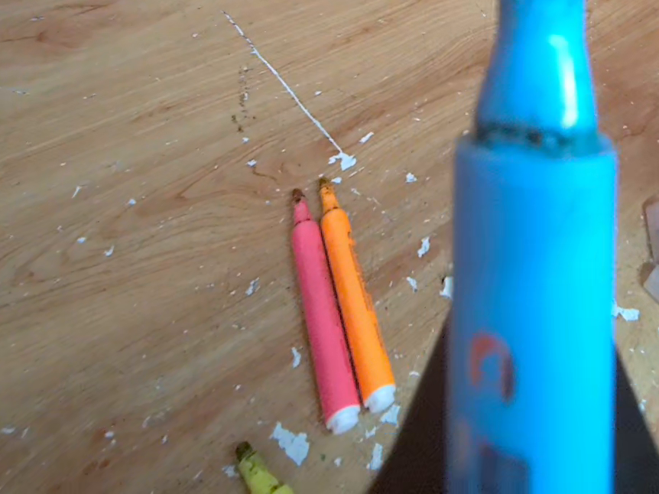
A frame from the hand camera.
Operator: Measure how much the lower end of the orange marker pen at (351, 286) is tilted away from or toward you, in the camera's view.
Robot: 24° toward me
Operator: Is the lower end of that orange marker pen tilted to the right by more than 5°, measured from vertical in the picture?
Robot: yes
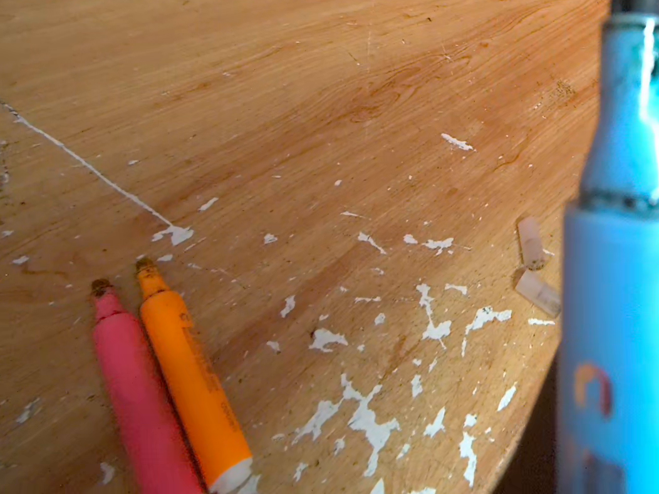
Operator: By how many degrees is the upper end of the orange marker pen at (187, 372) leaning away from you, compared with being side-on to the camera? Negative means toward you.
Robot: 24
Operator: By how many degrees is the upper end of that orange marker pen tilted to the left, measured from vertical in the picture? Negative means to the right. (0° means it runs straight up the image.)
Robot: 22
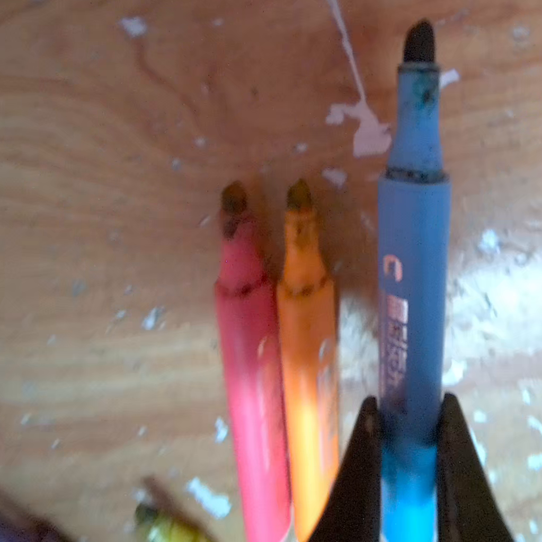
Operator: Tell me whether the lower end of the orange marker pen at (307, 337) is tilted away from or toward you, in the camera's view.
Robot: away from me
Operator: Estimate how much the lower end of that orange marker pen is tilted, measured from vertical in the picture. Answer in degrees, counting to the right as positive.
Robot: 3
